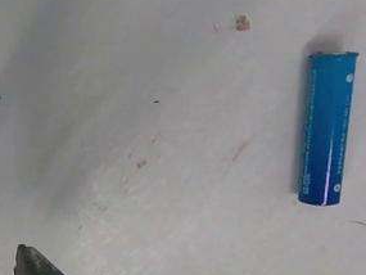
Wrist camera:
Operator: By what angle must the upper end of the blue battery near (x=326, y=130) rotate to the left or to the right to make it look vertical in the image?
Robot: Turn it left by 5°
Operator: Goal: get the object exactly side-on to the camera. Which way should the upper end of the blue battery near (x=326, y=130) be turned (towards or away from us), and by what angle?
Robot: Turn it away from us by 12°
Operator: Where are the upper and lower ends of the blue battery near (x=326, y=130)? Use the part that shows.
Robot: (x=332, y=52) and (x=320, y=205)
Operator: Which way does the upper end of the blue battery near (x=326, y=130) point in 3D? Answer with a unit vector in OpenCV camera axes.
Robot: [-0.03, -0.98, -0.21]
